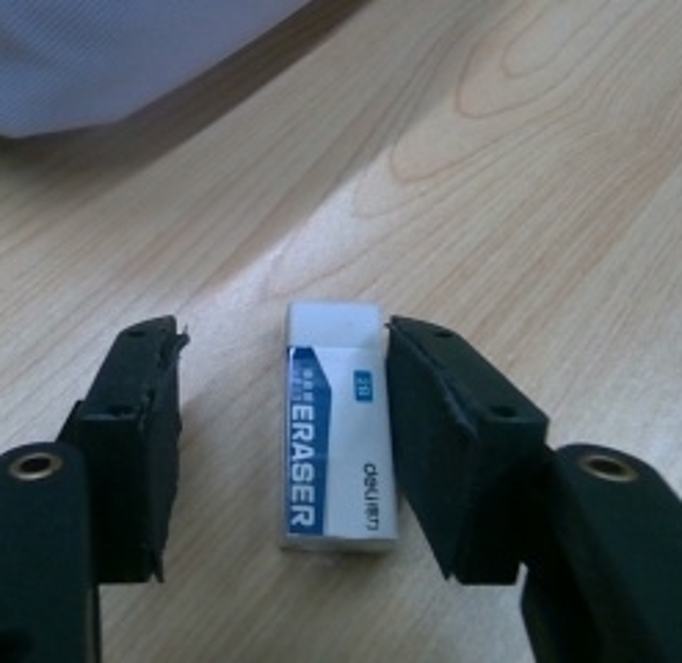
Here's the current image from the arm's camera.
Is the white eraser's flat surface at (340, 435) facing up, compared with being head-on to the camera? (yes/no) Yes
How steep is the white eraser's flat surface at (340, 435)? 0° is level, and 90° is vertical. 1°
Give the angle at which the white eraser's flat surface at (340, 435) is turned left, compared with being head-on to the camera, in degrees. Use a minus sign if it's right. -12
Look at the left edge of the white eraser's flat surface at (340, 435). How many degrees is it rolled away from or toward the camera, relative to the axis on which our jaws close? Toward by 1°
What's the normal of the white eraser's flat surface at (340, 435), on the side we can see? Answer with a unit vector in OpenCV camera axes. [0.19, -0.51, -0.84]
